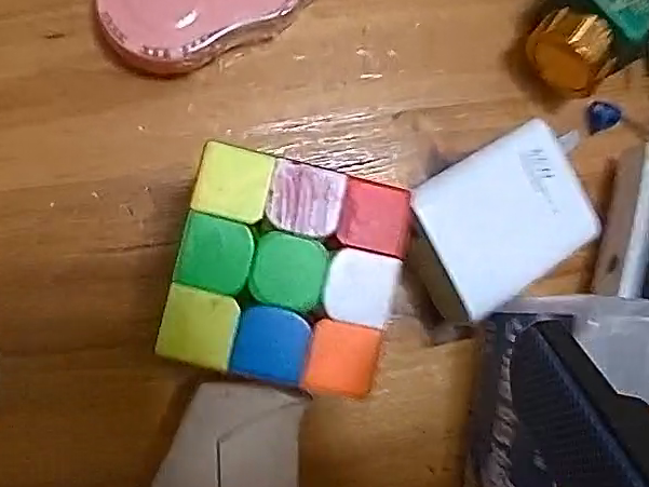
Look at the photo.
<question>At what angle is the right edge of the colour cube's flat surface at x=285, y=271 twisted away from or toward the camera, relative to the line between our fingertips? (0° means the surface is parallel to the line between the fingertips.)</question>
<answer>4° away</answer>
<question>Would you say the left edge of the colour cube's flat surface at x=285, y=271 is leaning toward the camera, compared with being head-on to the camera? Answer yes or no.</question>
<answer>yes</answer>
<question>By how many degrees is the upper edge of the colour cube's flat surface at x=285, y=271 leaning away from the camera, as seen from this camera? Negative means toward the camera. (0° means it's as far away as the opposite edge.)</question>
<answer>1</answer>
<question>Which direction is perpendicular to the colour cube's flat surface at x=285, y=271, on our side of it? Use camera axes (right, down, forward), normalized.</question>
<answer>x=0.20, y=-0.07, z=-0.98</answer>
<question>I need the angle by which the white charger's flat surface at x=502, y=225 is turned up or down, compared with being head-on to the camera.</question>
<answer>5° up</answer>
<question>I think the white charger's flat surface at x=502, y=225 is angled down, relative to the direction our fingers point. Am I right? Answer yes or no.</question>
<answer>no</answer>
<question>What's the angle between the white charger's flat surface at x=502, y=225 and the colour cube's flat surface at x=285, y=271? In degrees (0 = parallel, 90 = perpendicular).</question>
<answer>1°</answer>
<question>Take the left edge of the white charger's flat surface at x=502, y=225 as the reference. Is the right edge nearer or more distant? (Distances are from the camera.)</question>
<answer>more distant</answer>
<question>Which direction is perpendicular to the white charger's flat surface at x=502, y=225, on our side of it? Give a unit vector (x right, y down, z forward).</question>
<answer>x=0.19, y=-0.05, z=-0.98</answer>
